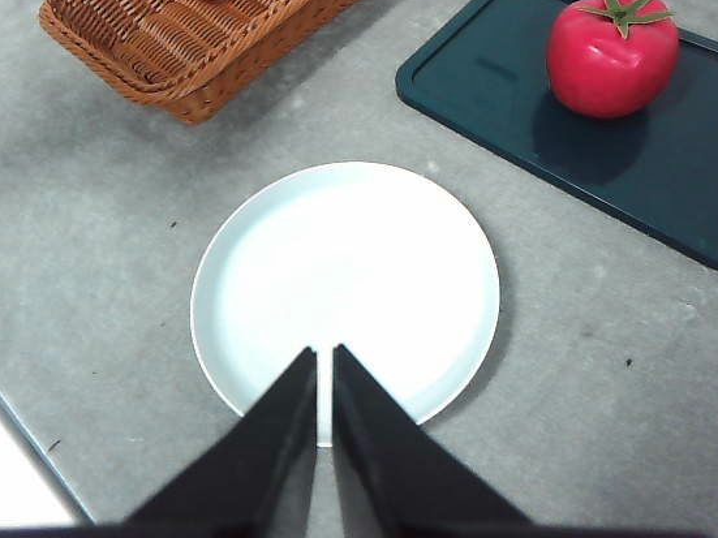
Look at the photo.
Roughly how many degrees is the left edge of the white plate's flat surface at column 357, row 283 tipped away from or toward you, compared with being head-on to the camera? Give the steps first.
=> Normal (right, down, forward): [-0.12, -0.44, -0.89]
Result: 8 degrees away
